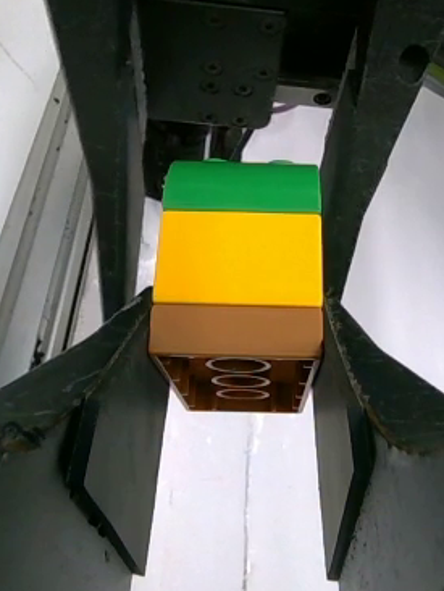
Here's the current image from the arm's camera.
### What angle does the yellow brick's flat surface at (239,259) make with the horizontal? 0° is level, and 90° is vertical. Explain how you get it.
Normal (right, down, forward): x=-0.05, y=-0.35, z=-0.93
Up: x=0.49, y=-0.42, z=-0.77
Result: 33 degrees

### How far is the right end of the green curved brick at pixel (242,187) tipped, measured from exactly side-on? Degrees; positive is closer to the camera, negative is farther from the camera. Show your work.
Ends: right (320,188); left (163,185)
Axis, left to right (right, down, forward): x=1.00, y=0.02, z=-0.07
Result: 2

